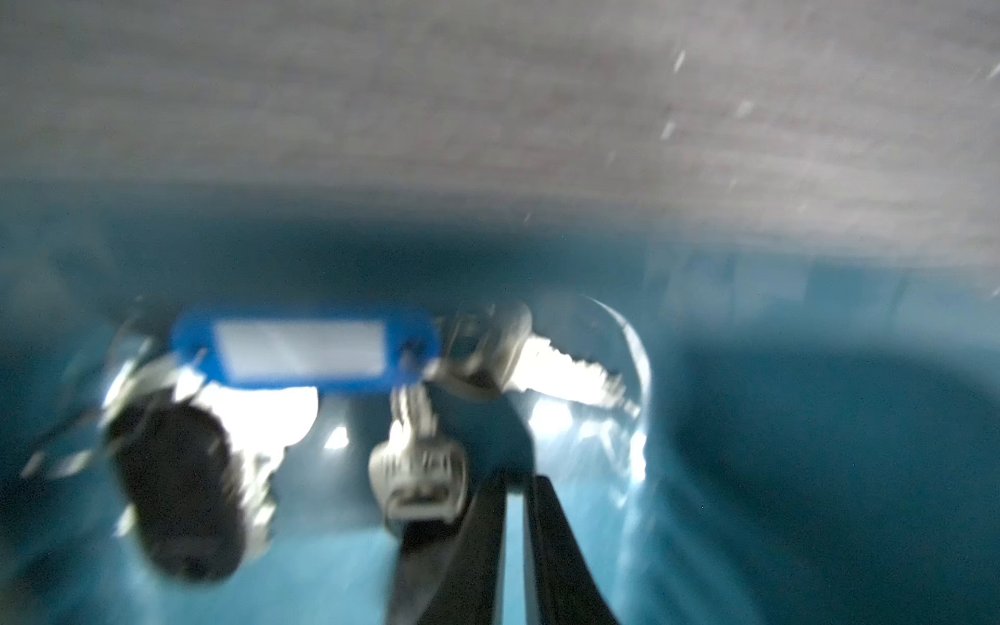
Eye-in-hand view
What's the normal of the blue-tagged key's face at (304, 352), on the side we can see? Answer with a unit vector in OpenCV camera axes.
x=0.16, y=0.27, z=-0.95
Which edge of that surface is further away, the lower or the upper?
Lower.
